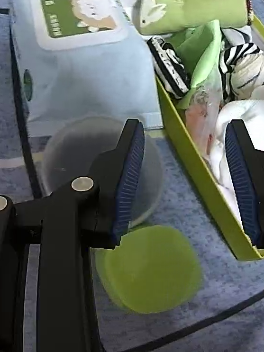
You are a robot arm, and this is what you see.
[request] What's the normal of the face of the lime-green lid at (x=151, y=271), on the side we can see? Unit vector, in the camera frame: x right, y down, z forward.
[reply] x=0.16, y=-0.28, z=-0.95
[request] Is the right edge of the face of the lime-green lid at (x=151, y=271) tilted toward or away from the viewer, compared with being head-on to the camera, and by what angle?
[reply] away from the viewer by 12°
